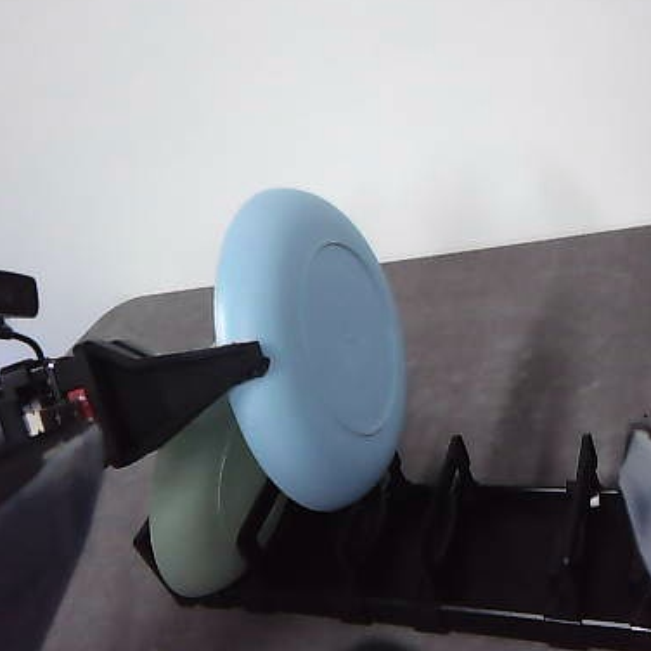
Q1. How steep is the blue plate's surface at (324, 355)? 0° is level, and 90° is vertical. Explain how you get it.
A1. Normal (right, down, forward): (0.85, -0.19, -0.50)
Up: (-0.38, -0.78, -0.51)
Result: 86°

